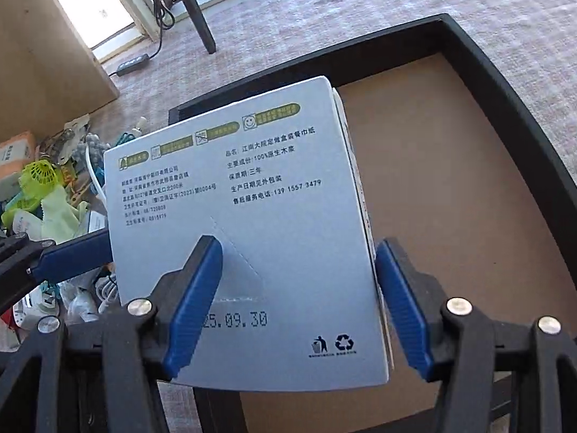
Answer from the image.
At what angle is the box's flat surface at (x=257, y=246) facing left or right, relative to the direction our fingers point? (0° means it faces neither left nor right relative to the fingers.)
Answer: Left by 15°
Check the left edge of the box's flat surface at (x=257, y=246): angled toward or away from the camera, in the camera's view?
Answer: Away from the camera
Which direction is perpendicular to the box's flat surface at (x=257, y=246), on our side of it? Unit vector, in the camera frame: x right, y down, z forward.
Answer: x=-0.26, y=-0.04, z=-0.96
